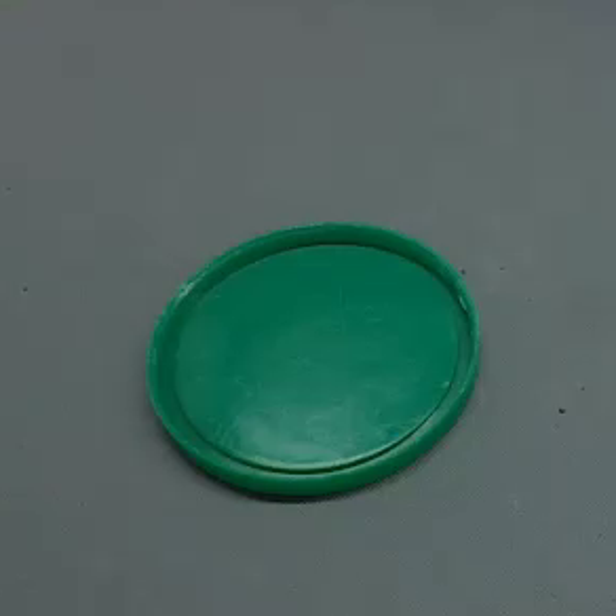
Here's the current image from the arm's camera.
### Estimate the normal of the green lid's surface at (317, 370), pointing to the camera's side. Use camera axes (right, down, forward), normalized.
x=-0.18, y=-0.66, z=-0.73

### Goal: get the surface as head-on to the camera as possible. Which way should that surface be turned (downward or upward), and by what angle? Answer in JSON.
{"turn": "down", "degrees": 39}

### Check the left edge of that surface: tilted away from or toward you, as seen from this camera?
Away.

